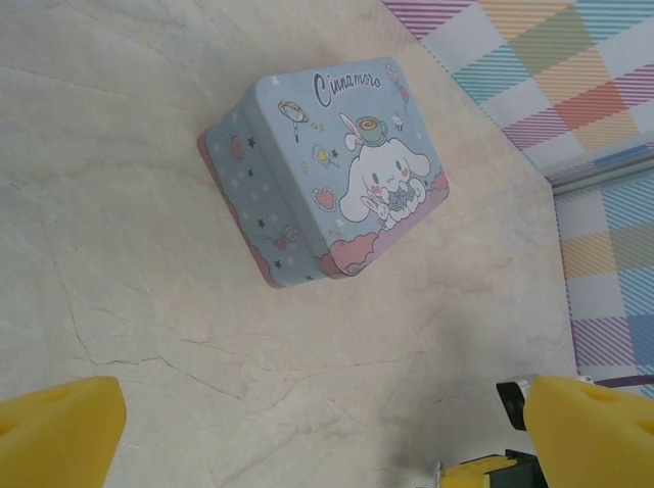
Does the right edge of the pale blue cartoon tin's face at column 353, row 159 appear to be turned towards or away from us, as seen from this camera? away
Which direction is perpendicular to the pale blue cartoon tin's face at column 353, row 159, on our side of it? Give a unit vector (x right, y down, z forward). x=0.69, y=-0.21, z=-0.70
